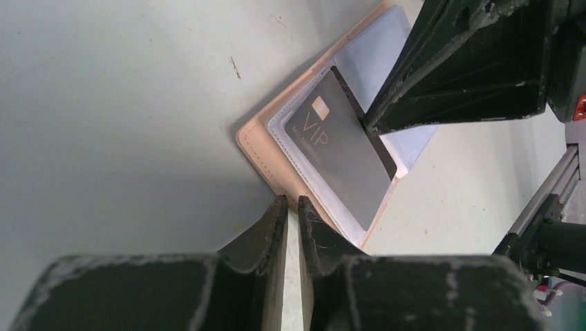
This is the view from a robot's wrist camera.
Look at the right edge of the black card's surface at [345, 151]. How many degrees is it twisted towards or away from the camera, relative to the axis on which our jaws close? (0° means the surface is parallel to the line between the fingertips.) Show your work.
Normal (right, down, forward): x=0.62, y=-0.04, z=-0.78
Line between the fingertips: x=1.00, y=-0.01, z=-0.01
Result: Away by 39 degrees
